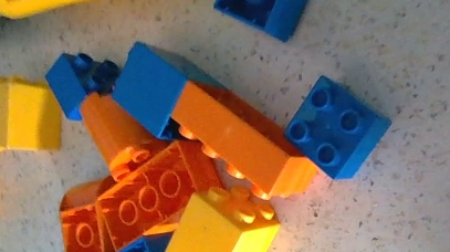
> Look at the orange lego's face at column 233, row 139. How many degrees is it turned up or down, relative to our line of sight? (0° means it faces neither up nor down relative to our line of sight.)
Up by 4°
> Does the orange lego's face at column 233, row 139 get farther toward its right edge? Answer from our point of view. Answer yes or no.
No
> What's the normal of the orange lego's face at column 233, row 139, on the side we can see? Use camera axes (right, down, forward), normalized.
(-0.61, -0.08, -0.79)
